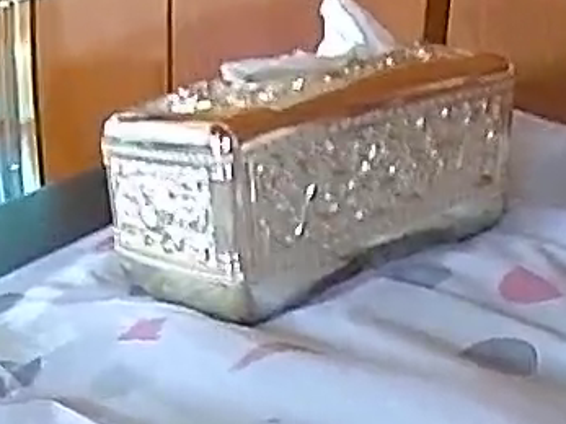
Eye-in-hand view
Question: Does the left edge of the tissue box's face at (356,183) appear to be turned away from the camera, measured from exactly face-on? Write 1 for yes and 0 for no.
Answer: 0

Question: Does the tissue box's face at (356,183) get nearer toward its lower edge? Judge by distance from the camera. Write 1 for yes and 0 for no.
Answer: 0

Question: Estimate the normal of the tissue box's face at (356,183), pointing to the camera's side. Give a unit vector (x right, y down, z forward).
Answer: x=0.56, y=0.18, z=-0.80

